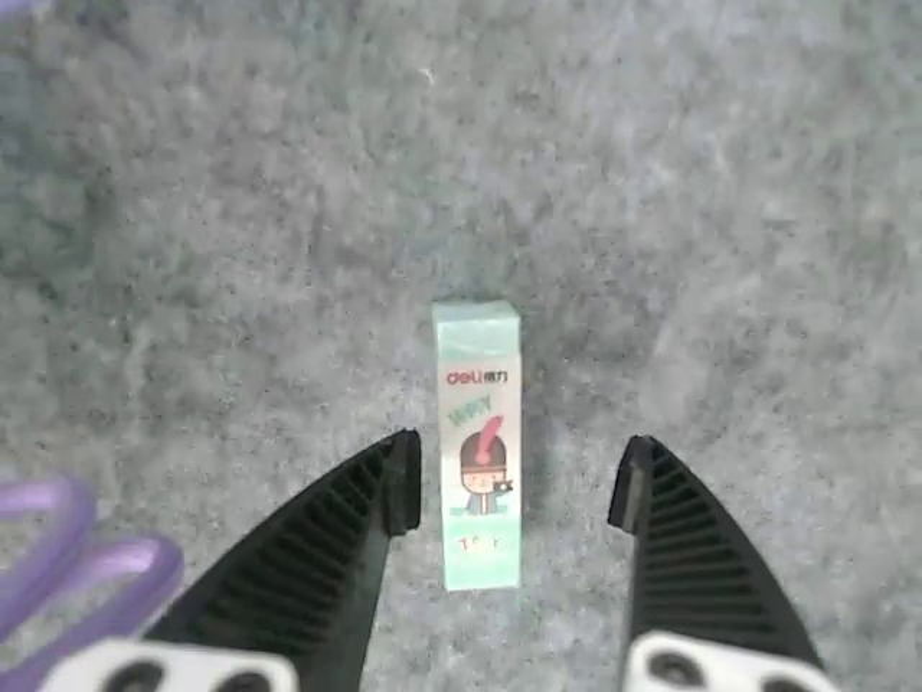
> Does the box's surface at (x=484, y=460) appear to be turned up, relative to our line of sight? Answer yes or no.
no
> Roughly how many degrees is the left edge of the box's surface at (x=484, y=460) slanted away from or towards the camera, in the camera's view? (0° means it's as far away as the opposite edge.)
towards by 4°
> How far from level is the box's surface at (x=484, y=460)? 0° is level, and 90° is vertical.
3°
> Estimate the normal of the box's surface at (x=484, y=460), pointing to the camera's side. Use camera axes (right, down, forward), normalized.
x=0.02, y=0.29, z=-0.96
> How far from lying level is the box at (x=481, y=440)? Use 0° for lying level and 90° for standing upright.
1°
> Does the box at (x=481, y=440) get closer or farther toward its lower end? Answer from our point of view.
farther
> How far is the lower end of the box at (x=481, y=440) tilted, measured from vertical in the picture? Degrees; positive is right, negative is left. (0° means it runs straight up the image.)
1
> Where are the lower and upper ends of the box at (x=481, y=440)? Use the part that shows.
(x=483, y=588) and (x=478, y=301)
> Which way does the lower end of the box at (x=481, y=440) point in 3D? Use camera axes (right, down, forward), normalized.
x=0.02, y=0.96, z=0.28
